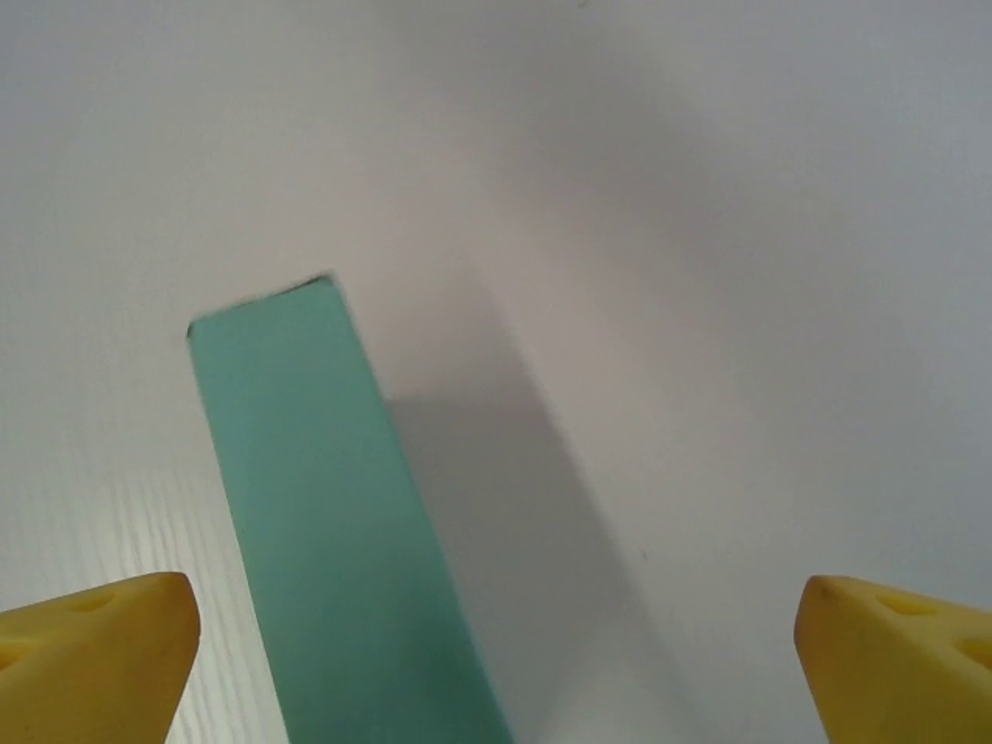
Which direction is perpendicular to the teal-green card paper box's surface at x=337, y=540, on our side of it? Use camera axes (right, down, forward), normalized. [0.01, -0.41, -0.91]
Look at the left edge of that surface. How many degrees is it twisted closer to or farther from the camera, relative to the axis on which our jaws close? closer by 1°
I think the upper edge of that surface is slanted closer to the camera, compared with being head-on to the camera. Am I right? no
